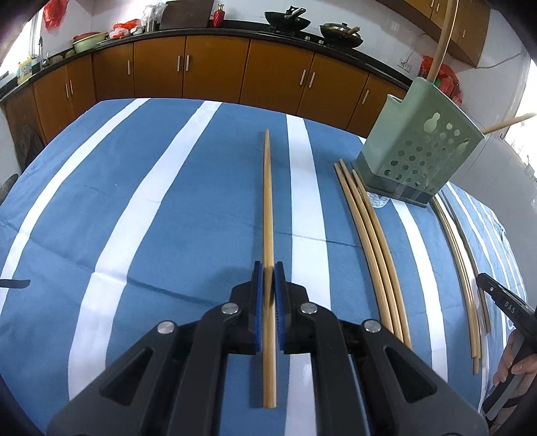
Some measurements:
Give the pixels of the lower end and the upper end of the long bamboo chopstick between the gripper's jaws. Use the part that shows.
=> (269, 408) and (266, 129)
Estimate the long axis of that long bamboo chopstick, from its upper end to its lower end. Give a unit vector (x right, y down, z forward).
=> x=0.01, y=0.78, z=-0.63
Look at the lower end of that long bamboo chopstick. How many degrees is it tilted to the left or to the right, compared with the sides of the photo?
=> 1 deg right
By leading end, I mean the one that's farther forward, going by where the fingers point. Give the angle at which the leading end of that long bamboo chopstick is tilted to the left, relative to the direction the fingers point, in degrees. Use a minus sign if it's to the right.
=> 0
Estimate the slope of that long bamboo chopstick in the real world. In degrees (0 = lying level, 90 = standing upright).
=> 0 deg
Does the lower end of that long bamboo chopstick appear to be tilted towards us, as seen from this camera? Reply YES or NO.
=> YES
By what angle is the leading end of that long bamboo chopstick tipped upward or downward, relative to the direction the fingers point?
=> 36 deg up
